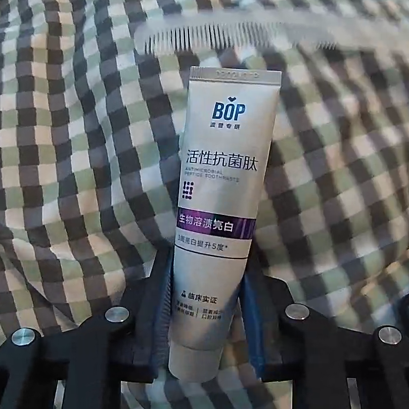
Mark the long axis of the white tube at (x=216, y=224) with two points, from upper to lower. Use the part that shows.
(x=237, y=65) and (x=192, y=382)
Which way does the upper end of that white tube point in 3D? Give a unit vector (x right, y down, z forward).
x=0.13, y=-0.97, z=-0.19
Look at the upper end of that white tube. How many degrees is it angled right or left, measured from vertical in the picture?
8° right.
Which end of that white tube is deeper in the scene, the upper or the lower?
The lower end.
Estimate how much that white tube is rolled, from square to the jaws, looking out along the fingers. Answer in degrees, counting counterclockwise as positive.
-7
